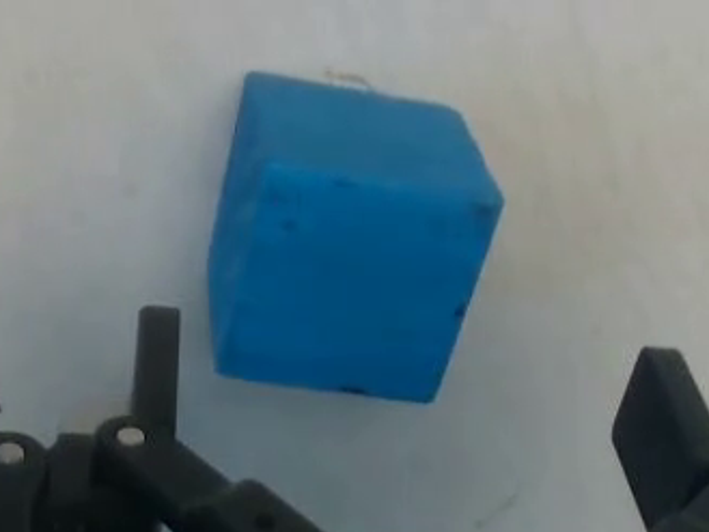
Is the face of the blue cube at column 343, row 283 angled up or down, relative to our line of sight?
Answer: Down
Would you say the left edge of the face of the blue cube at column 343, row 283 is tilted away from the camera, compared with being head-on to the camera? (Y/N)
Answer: N
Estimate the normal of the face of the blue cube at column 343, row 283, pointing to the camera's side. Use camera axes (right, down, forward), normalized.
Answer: x=0.15, y=0.47, z=-0.87
